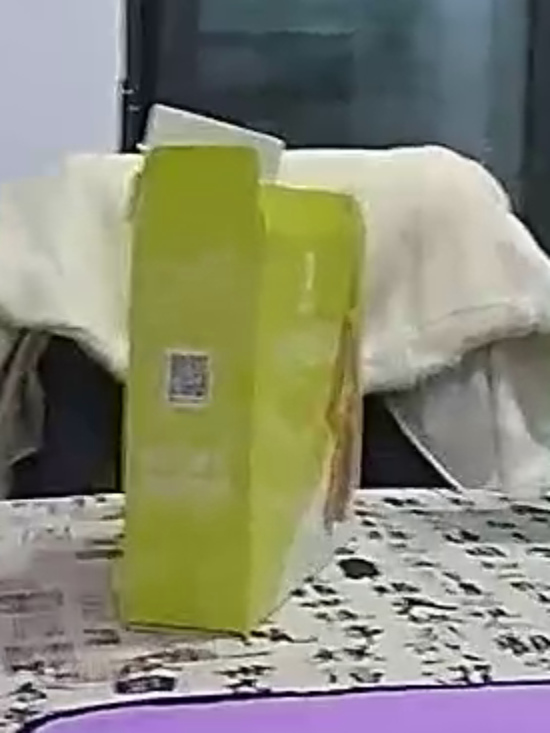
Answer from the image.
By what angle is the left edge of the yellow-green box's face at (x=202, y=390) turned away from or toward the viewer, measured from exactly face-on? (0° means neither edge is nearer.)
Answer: away from the viewer by 16°
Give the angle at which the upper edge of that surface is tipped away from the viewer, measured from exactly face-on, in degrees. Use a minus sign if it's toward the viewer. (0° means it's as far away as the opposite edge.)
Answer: -5
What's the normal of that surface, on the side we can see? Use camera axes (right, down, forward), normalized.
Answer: x=-0.22, y=0.07, z=-0.97
